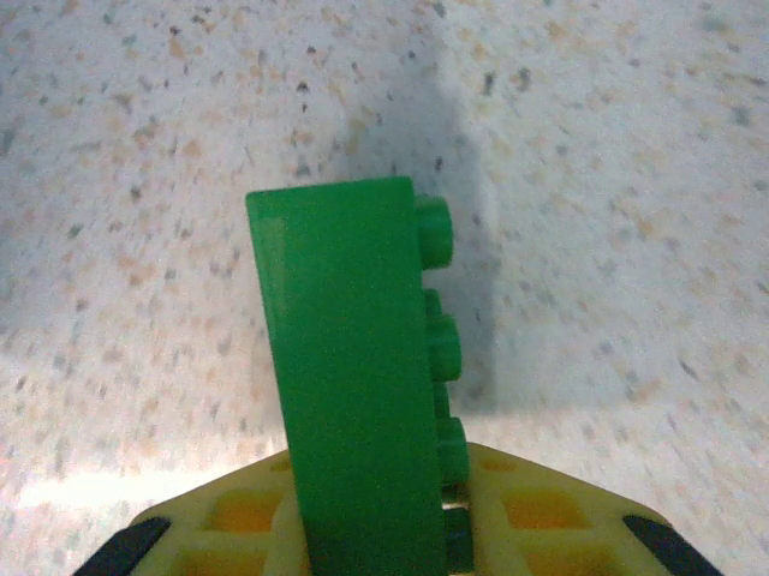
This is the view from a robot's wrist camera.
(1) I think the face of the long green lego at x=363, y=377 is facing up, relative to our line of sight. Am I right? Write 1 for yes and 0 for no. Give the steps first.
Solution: Normal (right, down, forward): x=0.09, y=0.19, z=-0.98
Result: 0
